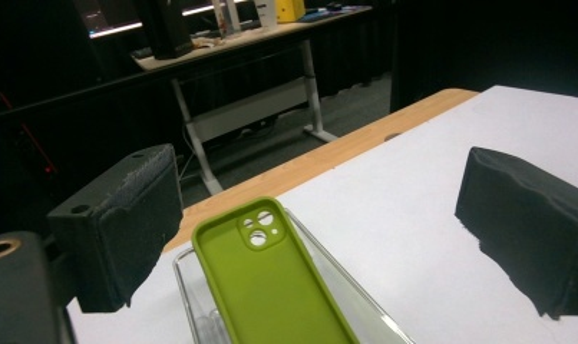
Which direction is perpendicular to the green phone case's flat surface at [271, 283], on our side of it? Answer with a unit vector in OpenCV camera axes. (0.05, -0.52, -0.85)
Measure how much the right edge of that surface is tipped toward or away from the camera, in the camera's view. 0°.
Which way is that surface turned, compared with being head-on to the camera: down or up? Up.
